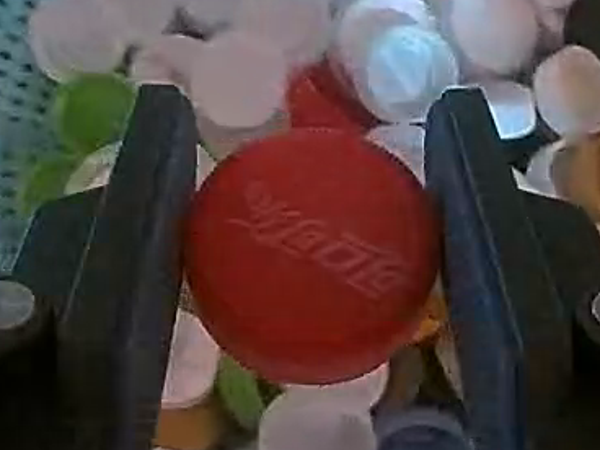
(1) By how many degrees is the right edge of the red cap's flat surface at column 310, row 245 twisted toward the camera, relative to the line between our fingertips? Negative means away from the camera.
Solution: 8
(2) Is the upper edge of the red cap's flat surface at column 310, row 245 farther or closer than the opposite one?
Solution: Farther.
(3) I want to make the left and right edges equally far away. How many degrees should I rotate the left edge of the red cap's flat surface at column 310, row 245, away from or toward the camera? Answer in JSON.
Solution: {"turn": "toward", "degrees": 7}
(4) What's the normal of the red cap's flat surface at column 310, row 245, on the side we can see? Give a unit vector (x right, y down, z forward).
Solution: x=-0.12, y=-0.46, z=-0.88
